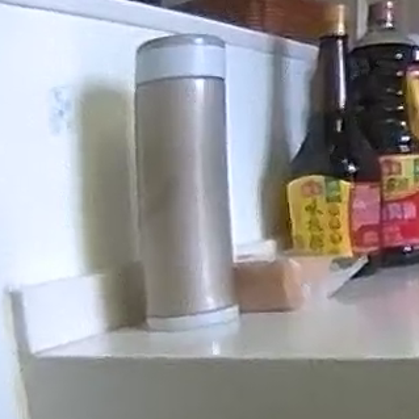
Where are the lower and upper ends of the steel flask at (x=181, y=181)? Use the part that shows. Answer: (x=194, y=327) and (x=179, y=34)
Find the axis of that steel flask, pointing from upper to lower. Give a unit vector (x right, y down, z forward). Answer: [0.09, 1.00, -0.02]
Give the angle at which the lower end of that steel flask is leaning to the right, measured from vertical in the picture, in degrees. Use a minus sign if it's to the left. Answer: 3
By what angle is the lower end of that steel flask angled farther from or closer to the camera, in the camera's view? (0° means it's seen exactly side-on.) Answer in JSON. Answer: {"direction": "closer", "degrees": 3}
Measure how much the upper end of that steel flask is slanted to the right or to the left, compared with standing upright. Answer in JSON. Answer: {"direction": "right", "degrees": 3}
